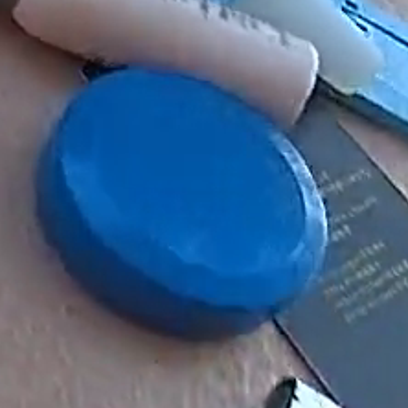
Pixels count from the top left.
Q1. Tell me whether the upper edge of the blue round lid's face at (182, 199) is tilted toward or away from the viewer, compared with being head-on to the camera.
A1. Away from the viewer.

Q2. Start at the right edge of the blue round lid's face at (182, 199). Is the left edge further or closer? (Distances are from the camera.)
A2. Closer.

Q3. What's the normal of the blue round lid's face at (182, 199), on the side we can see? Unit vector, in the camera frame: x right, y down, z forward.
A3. x=0.45, y=-0.55, z=-0.71

